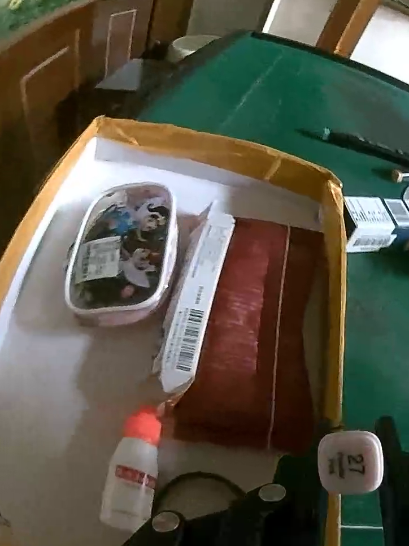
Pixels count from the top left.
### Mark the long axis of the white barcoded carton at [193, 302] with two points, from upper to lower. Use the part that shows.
[223, 211] and [171, 395]

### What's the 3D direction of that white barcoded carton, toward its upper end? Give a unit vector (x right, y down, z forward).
[0.24, -0.80, 0.55]

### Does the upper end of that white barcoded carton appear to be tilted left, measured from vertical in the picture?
No

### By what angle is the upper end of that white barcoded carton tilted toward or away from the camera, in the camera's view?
31 deg away

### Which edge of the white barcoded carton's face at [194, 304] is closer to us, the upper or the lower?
Lower

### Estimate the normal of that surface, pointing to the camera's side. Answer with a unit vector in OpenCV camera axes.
[0.02, -0.56, -0.83]

